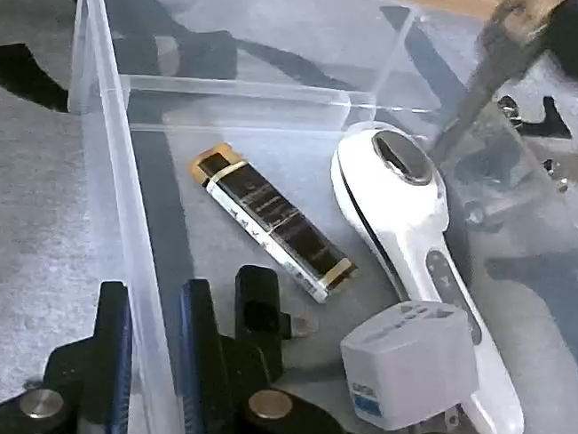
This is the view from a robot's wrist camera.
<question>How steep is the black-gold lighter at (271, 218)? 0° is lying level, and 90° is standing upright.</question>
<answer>0°.</answer>
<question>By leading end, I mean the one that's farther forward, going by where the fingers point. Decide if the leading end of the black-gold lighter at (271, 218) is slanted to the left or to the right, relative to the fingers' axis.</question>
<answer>Left.</answer>
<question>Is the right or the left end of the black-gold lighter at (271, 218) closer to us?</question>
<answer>Right.</answer>
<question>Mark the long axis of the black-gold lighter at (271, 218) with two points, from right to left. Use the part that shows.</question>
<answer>(339, 286) and (201, 151)</answer>
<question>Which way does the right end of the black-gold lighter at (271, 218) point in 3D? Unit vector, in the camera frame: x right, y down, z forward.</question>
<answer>(0.70, 0.67, -0.25)</answer>
